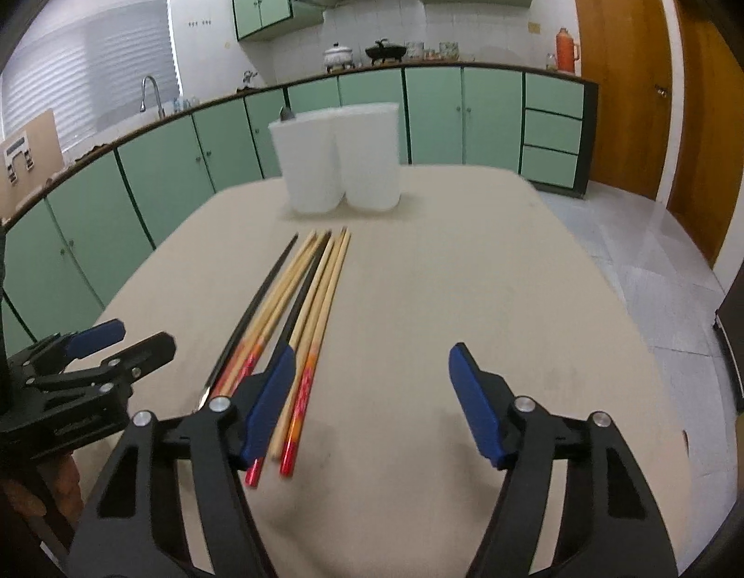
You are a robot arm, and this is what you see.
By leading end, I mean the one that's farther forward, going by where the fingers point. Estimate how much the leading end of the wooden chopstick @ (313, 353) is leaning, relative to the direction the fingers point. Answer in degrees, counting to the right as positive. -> 5
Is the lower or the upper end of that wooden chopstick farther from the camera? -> Upper.
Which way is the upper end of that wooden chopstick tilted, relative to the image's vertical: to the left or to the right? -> Right.
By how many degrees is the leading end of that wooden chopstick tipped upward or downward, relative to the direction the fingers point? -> 24° up.
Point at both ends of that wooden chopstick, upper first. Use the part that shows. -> (348, 229) and (285, 477)
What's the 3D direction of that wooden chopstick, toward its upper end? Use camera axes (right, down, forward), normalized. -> [0.08, -0.66, 0.75]
